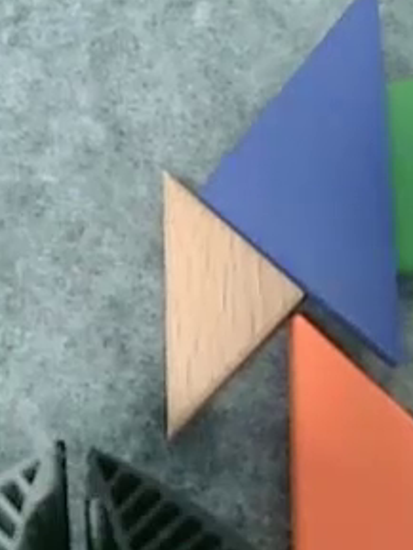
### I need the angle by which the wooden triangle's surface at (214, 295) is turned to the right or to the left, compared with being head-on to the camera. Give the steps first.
Normal (right, down, forward): (0.10, -0.24, -0.97)
Result: 6° to the right

